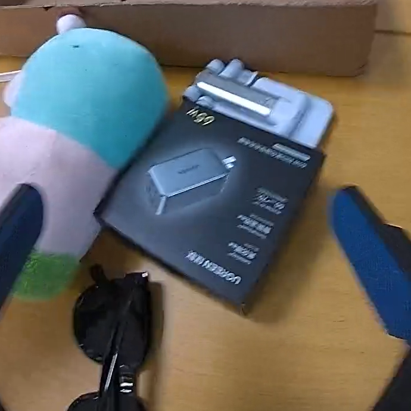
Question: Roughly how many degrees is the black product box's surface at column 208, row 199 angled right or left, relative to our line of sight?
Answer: left by 8 degrees

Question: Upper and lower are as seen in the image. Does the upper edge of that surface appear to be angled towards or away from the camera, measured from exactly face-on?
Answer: away

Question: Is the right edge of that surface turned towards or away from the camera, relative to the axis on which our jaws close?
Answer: towards

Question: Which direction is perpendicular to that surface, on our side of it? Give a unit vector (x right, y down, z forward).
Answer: x=-0.13, y=-0.41, z=-0.90

